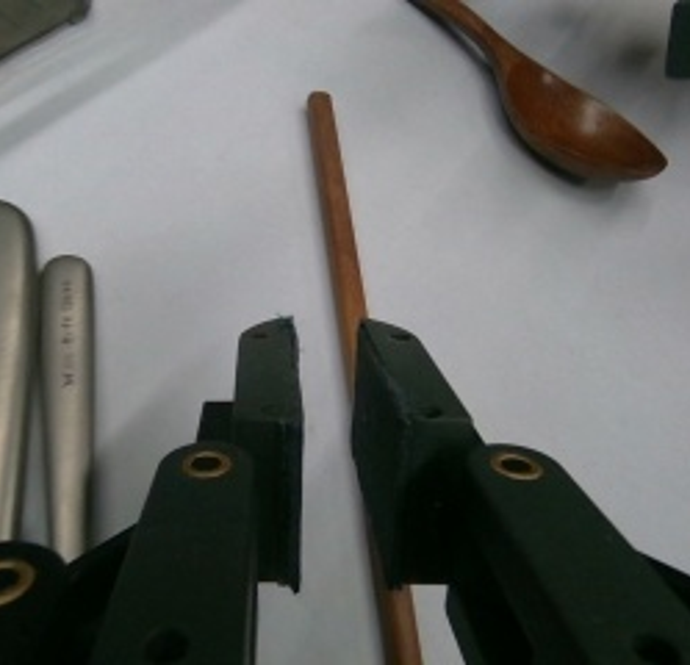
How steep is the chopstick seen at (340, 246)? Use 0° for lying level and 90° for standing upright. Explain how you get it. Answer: Ends: upper (319, 91); lower (360, 394)
Axis, lower to upper (right, down, forward): [-0.11, -0.88, 0.45]
Up: [0.28, -0.50, -0.82]
Result: 3 degrees
